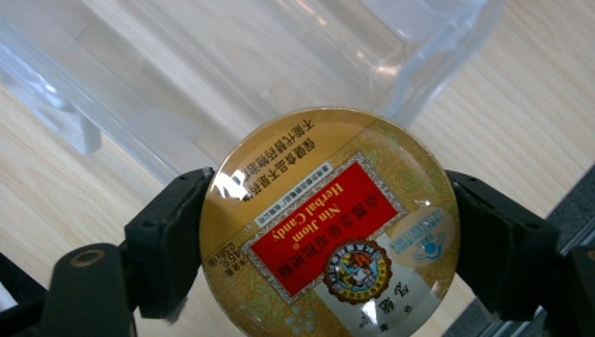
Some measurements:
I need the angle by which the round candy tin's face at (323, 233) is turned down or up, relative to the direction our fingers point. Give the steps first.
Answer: Normal (right, down, forward): (0.01, 0.06, -1.00)
Fingers: (-0.01, -0.31, 0.95)
Result: up by 14°
